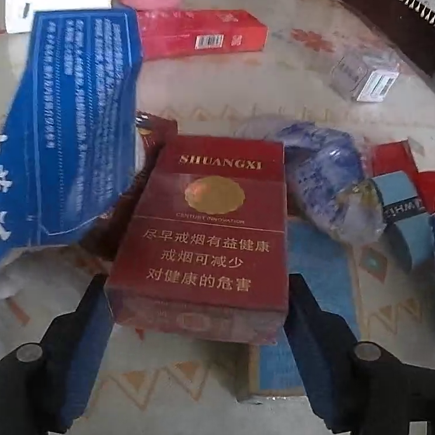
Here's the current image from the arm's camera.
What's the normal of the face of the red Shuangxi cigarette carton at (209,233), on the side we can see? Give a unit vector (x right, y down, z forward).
x=0.08, y=-0.64, z=-0.77
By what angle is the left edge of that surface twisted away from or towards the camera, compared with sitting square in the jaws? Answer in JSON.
{"direction": "towards", "degrees": 2}
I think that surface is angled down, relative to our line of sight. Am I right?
no
